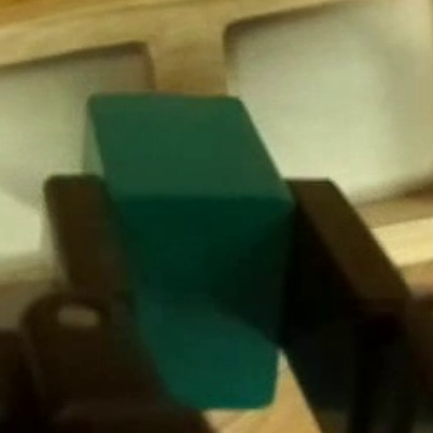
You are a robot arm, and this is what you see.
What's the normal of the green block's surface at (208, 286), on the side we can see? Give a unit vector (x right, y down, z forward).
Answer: (0.22, 0.30, -0.93)
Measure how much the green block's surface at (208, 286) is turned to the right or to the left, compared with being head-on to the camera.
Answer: right by 13 degrees
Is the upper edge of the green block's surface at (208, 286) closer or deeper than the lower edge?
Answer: closer
